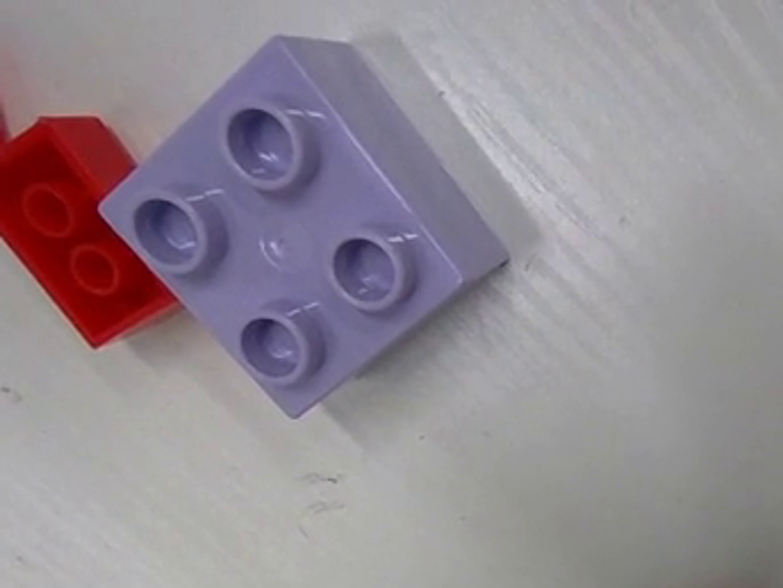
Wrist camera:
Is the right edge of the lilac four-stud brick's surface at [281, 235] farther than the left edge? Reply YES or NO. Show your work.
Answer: Normal (right, down, forward): [-0.35, 0.23, -0.91]
Result: NO
